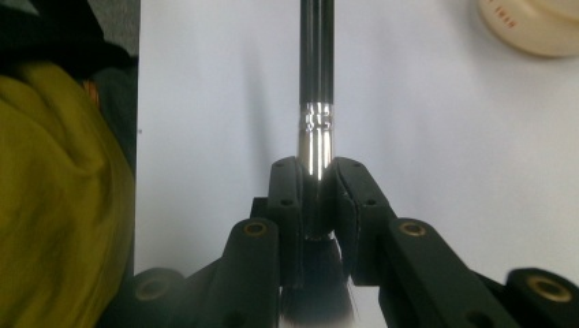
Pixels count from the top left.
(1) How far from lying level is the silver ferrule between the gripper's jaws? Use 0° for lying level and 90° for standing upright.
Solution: 29°
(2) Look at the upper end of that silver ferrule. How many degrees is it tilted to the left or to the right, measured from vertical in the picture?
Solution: 2° to the right
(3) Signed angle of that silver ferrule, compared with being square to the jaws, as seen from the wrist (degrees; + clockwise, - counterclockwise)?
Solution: 1
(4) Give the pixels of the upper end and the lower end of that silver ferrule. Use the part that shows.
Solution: <317, 102> and <315, 179>
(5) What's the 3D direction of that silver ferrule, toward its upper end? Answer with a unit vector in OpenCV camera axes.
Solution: (0.02, -0.98, -0.19)
